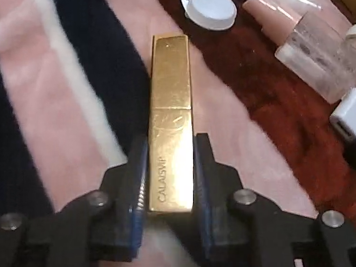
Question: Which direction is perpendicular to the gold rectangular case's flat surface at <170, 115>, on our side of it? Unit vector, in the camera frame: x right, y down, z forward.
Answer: (-0.03, -0.43, -0.90)

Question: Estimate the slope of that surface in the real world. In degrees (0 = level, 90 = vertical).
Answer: 14 degrees

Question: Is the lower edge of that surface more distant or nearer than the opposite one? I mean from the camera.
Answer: nearer

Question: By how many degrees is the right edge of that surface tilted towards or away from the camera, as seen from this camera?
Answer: 4 degrees towards

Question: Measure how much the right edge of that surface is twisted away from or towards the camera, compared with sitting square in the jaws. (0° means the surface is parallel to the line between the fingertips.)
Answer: 4 degrees towards

